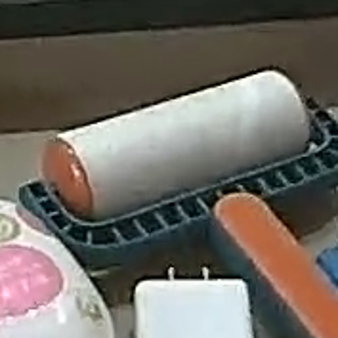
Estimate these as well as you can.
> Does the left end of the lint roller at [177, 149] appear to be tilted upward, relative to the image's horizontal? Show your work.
Ends: left [48, 192]; right [306, 104]
Result: No.
